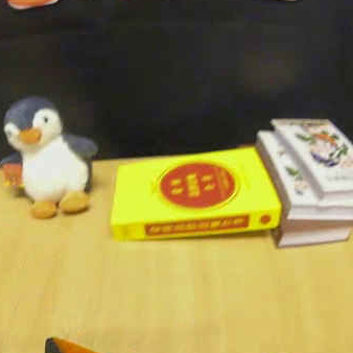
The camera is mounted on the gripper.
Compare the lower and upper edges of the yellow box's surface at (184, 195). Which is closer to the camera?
the lower edge
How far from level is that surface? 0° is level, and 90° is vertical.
7 degrees
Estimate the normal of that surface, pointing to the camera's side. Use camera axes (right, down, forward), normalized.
[-0.10, -0.80, -0.59]
